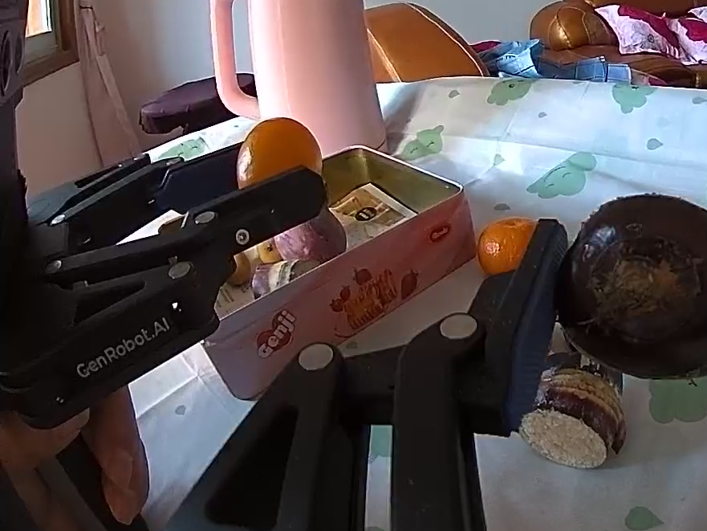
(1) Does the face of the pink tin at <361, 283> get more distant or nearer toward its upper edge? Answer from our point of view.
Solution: Nearer
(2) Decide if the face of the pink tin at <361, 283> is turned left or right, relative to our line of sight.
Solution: Right
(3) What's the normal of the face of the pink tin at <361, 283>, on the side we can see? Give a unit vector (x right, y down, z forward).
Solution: (0.49, 0.31, -0.82)
